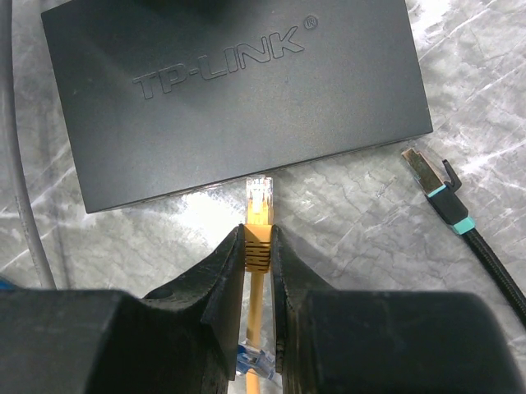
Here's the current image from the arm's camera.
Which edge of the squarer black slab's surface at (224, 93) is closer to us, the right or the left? right
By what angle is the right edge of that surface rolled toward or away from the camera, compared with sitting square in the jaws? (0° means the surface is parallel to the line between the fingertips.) 11 degrees toward
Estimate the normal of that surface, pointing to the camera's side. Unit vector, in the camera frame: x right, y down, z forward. [-0.22, 0.08, -0.97]
